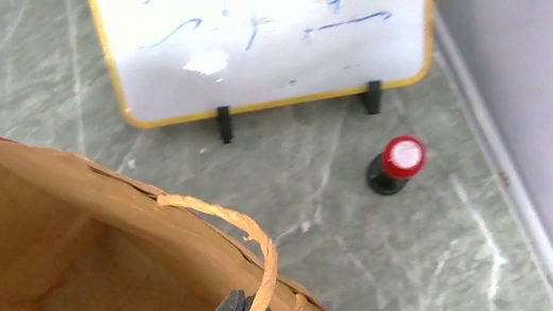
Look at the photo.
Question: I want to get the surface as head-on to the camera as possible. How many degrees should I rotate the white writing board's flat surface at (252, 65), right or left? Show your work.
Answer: Normal (right, down, forward): x=0.05, y=0.22, z=-0.97
Result: 0 degrees.

